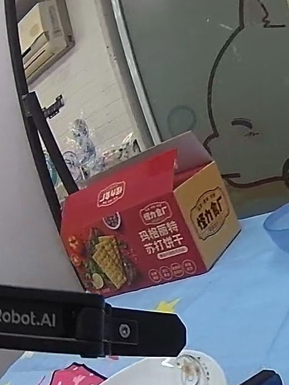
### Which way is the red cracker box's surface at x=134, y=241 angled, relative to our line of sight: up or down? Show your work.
Normal (right, down, forward): [-0.54, 0.33, -0.77]
Result: Down.

